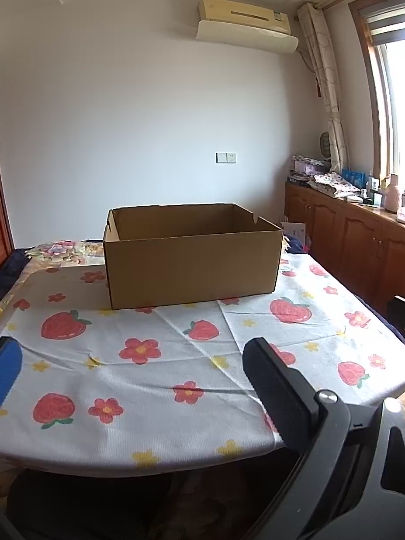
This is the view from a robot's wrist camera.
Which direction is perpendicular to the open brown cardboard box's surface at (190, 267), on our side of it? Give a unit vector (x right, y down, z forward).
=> x=0.28, y=0.45, z=-0.84
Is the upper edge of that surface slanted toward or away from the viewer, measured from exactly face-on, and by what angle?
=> 27° toward the viewer.
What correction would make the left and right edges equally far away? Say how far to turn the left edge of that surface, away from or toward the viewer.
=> Turn it 16° away from the viewer.
